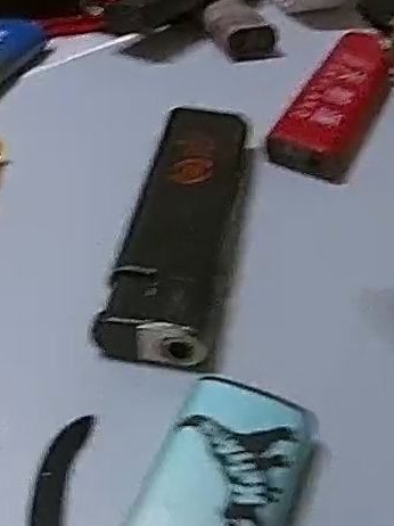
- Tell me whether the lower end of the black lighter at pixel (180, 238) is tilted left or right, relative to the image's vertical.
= left
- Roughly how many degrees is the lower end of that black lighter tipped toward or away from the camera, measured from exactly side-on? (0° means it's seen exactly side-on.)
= 48 degrees toward
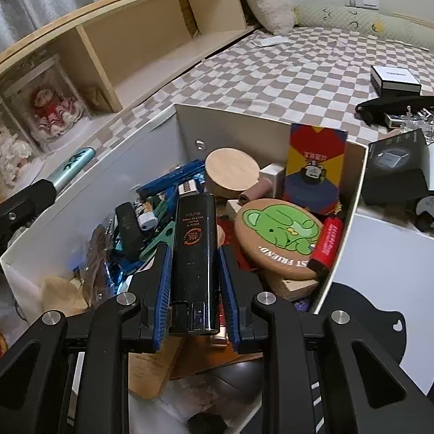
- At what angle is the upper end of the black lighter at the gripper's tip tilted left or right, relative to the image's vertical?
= 1 degree right
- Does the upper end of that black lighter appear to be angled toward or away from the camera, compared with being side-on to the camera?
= away
